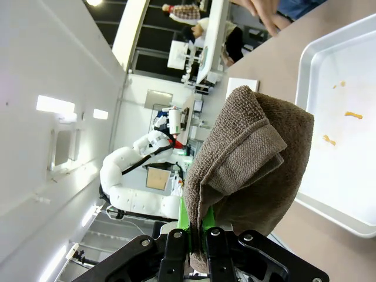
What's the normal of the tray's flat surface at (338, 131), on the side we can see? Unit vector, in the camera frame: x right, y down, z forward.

[-0.97, -0.18, -0.15]

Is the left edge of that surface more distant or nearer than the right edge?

more distant

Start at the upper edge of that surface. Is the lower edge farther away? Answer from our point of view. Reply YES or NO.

NO

